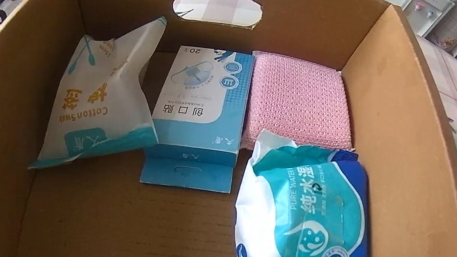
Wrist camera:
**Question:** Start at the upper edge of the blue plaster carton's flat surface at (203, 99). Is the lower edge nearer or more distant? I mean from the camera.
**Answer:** Nearer.

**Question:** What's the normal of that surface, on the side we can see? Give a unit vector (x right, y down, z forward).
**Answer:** [0.09, -0.56, -0.82]

